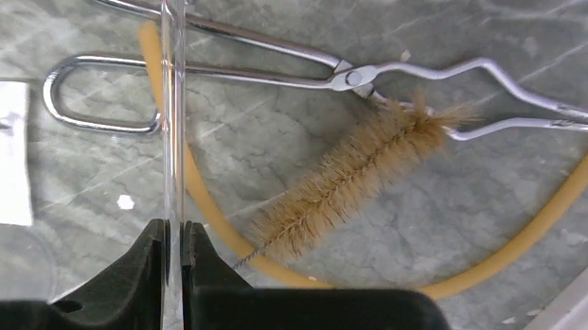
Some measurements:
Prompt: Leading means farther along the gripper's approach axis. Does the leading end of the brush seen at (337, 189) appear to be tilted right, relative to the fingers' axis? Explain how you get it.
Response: Ends: right (451, 93); left (238, 271)
Axis, left to right (right, down, forward): (0.74, -0.67, -0.03)
Fingers: (-0.15, -0.74, 0.65)
Result: Yep

